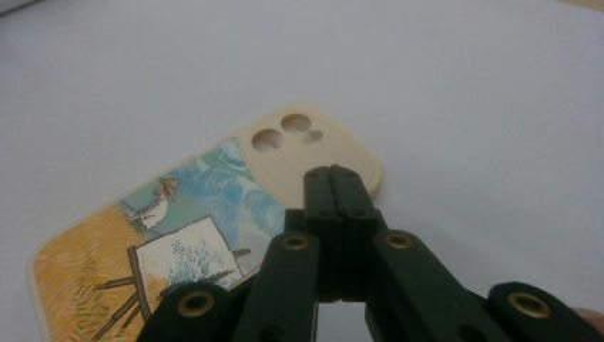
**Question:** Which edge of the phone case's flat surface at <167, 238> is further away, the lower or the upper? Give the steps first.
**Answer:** Normal (right, down, forward): (-0.03, -0.59, -0.81)
Result: the upper edge

